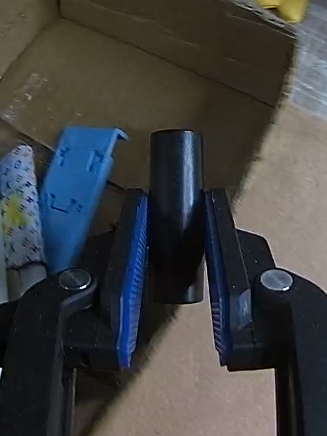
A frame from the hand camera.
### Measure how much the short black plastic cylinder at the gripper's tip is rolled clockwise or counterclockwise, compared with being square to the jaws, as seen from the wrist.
0 degrees.

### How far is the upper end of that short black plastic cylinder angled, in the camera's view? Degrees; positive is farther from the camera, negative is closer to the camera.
-2

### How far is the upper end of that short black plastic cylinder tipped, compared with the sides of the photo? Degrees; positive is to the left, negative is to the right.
0

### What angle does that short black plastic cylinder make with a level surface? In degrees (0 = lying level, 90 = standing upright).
16 degrees.

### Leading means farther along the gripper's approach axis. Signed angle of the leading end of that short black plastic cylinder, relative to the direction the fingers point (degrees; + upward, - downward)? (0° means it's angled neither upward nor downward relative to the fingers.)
60

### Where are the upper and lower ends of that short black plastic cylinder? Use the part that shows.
<176, 129> and <174, 304>

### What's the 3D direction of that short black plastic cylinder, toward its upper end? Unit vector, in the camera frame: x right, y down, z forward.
(0.01, -1.00, -0.04)

